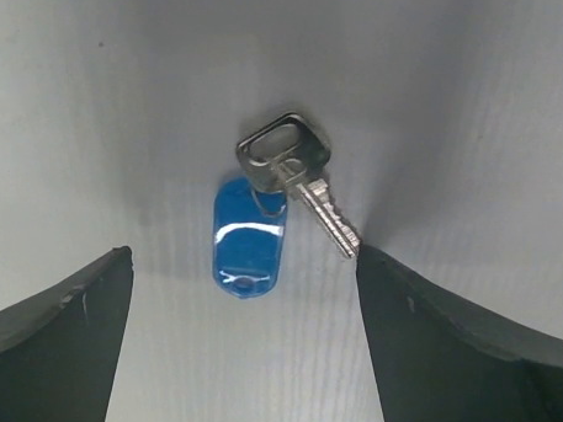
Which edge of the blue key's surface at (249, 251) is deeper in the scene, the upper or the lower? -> the lower edge
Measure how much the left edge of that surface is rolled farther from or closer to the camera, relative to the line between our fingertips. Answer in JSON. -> {"direction": "farther", "degrees": 9}
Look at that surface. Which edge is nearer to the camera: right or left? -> the right edge
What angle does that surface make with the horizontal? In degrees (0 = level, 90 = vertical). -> 4 degrees
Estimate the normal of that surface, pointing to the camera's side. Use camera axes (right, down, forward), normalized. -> x=-0.09, y=0.54, z=-0.83
